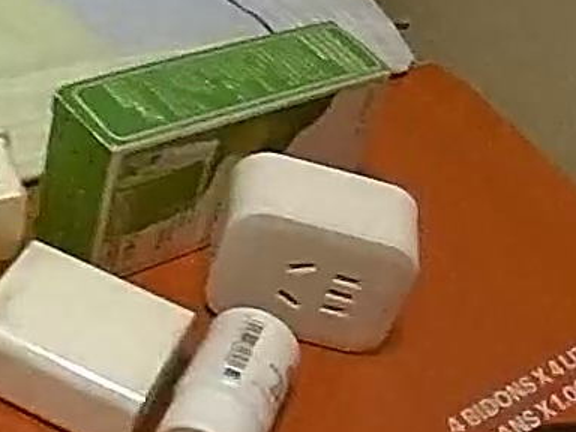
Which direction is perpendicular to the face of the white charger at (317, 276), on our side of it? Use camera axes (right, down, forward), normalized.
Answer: (-0.03, 0.63, -0.78)
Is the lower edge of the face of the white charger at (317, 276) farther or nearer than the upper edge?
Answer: farther
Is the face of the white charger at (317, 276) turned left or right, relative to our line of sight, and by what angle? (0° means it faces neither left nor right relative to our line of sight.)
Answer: 1 degree left
